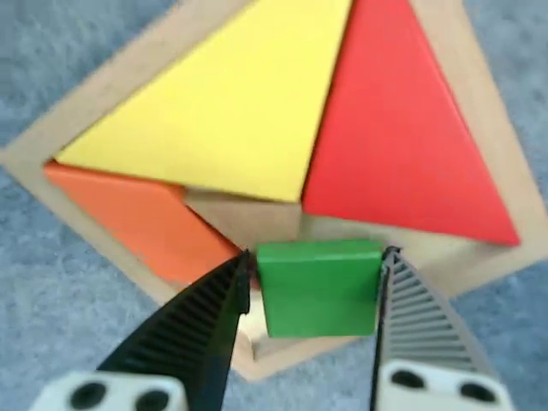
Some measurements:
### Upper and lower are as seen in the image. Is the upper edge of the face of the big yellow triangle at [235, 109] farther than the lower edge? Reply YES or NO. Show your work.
Normal (right, down, forward): (-0.03, 0.50, -0.87)
Result: NO

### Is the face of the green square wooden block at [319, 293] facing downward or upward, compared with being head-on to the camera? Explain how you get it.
Normal (right, down, forward): (-0.02, 0.52, -0.86)
Result: downward

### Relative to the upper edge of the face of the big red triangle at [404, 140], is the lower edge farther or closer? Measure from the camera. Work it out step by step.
Normal (right, down, forward): (-0.01, 0.49, -0.87)
Result: farther

